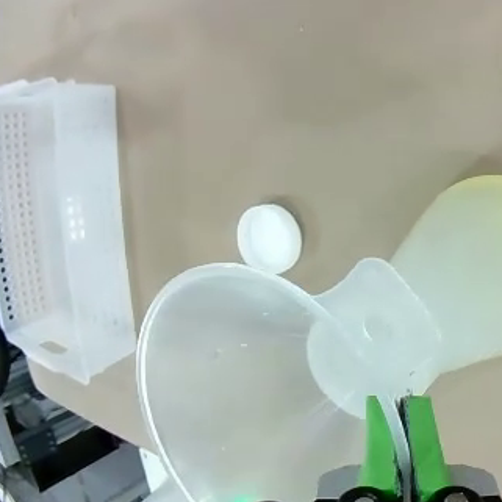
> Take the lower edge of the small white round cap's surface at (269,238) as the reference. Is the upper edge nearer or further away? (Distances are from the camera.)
nearer
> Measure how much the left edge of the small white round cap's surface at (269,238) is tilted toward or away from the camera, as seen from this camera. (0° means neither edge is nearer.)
36° away
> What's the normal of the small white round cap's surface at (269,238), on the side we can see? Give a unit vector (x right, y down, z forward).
(-0.59, 0.28, -0.76)
